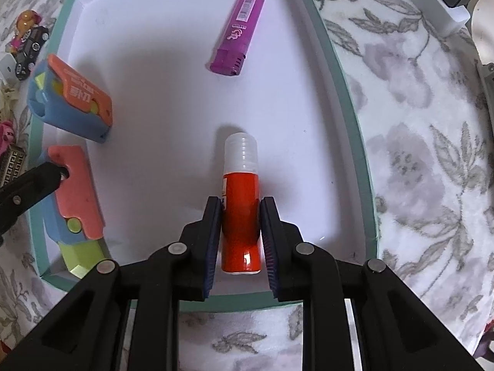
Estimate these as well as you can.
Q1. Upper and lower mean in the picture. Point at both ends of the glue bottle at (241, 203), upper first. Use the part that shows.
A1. (239, 132) and (243, 274)

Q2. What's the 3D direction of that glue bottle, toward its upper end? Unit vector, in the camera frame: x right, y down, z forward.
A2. [-0.04, -0.98, 0.18]

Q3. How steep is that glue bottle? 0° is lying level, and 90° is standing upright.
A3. 8°

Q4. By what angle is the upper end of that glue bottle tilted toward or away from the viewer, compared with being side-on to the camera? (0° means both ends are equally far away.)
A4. 7° away from the viewer

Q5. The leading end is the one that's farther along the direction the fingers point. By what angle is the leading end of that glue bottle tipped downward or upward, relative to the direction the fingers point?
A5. 54° upward

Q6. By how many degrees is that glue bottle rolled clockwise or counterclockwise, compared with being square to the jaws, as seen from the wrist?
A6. 2° counterclockwise

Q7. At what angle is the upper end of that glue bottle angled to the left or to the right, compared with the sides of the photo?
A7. 2° to the left

